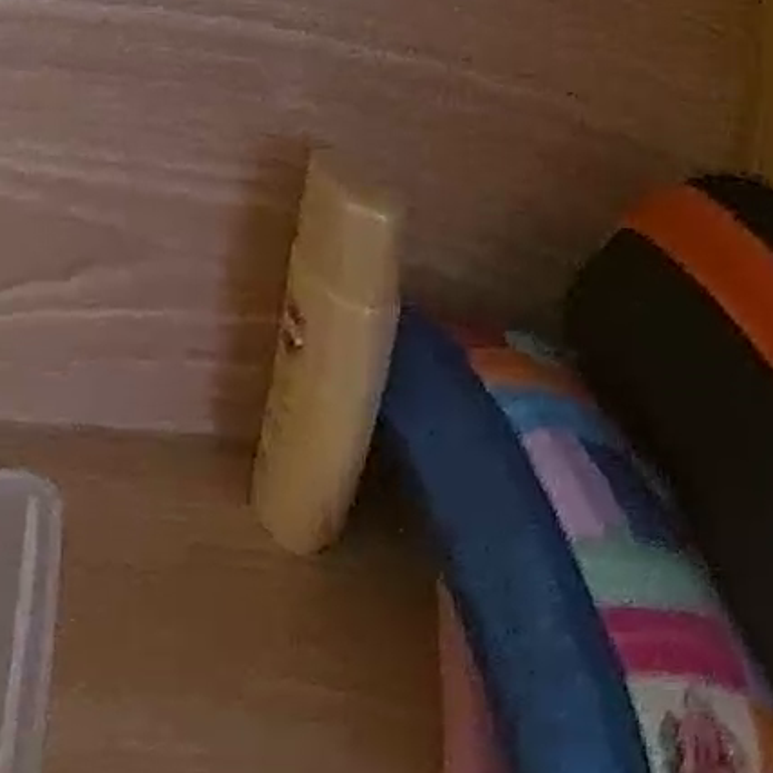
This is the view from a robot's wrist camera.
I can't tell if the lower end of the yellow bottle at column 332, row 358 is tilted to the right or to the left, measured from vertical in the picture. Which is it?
to the left
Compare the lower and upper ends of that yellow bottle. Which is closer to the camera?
the upper end
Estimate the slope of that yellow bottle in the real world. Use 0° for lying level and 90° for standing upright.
88°
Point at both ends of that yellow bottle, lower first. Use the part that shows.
column 291, row 552 and column 358, row 162
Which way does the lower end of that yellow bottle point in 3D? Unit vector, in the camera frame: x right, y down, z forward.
[-0.24, 0.86, 0.44]
